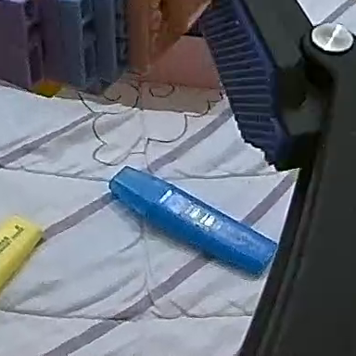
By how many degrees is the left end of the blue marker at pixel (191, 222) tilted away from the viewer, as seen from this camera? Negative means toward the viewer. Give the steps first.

Ends: left (112, 176); right (272, 262)
Axis, right to left (right, down, forward): [-0.83, -0.51, 0.22]
Result: 9

